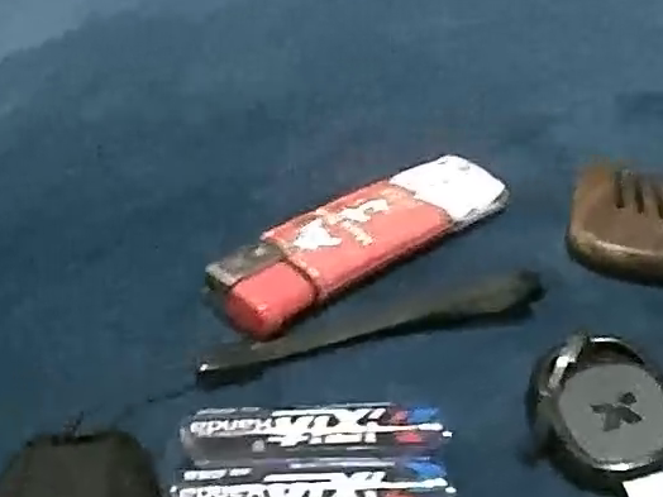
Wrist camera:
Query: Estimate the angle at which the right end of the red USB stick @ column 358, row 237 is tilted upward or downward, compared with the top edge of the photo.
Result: 27 degrees up
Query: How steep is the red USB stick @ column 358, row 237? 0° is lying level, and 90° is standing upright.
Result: 1 degree
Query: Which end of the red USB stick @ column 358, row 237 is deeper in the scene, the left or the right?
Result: right
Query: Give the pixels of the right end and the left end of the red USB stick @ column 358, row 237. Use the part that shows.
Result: column 497, row 172 and column 223, row 312
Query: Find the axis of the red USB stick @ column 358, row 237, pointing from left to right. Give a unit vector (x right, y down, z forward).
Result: (0.74, -0.41, 0.53)
